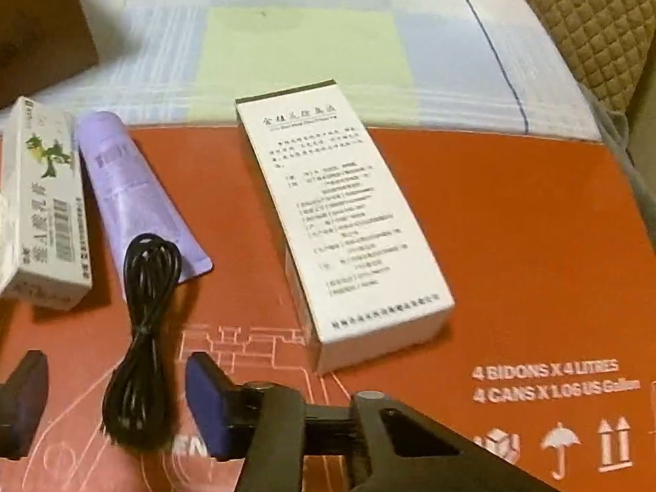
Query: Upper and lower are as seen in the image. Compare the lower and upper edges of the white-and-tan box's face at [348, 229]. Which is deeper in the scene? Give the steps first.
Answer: Normal (right, down, forward): x=0.08, y=-0.55, z=-0.83
Result: upper
